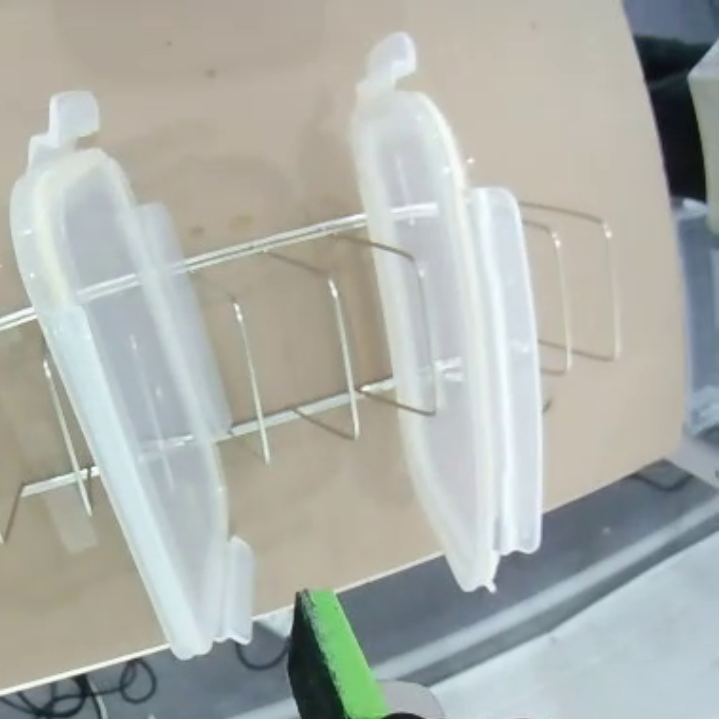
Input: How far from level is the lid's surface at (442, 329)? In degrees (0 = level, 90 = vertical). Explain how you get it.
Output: Normal (right, down, forward): x=-0.98, y=0.19, z=-0.09
Up: x=0.40, y=0.18, z=-0.90
Result: 74°
